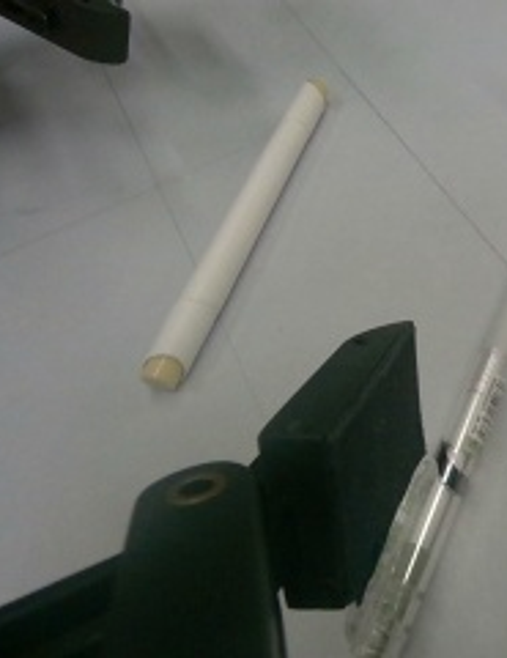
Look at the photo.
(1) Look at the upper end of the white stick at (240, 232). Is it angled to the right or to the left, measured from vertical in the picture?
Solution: to the right
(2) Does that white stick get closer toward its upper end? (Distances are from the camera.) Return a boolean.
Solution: false
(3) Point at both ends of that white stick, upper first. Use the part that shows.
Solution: (321, 84) and (156, 387)
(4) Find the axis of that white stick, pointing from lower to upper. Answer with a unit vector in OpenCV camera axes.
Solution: x=0.36, y=-0.84, z=0.42
